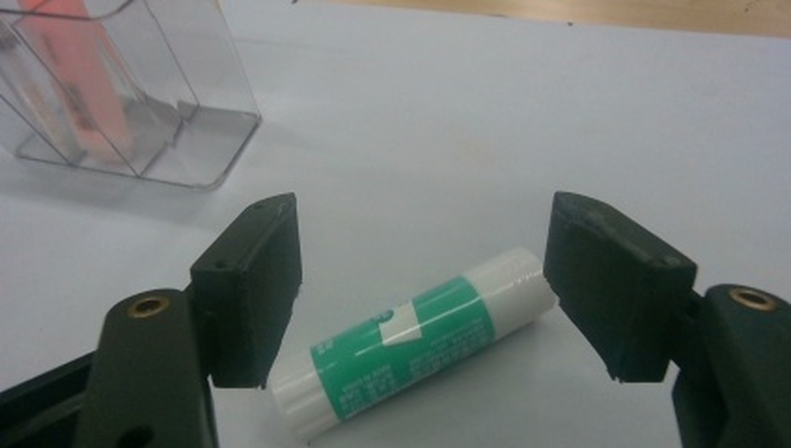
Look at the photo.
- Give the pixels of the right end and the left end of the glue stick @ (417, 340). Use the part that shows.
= (545, 271) and (282, 412)
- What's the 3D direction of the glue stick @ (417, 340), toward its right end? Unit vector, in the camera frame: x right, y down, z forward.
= x=0.88, y=-0.39, z=0.25
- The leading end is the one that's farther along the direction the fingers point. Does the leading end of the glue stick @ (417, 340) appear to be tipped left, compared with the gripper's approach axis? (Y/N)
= N
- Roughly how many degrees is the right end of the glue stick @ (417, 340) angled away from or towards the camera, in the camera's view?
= away by 12 degrees
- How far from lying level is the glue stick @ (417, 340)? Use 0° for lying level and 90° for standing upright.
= 1 degree
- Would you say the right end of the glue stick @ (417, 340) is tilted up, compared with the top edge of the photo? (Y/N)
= Y
